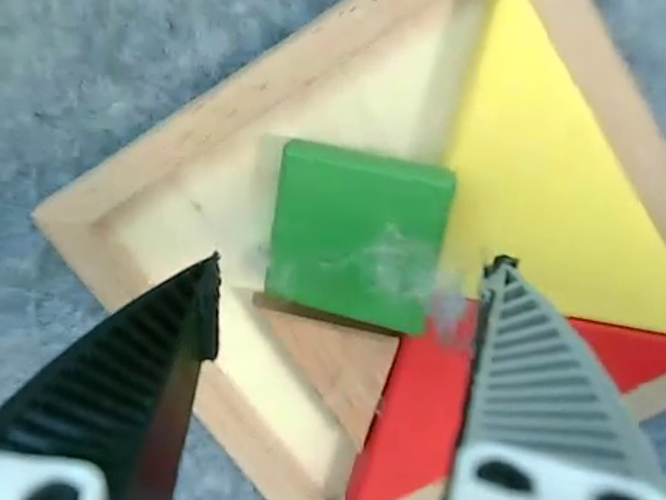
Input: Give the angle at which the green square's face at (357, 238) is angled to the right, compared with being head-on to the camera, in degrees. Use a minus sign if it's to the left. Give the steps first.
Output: Normal (right, down, forward): (-0.11, 0.42, -0.90)
Result: -5
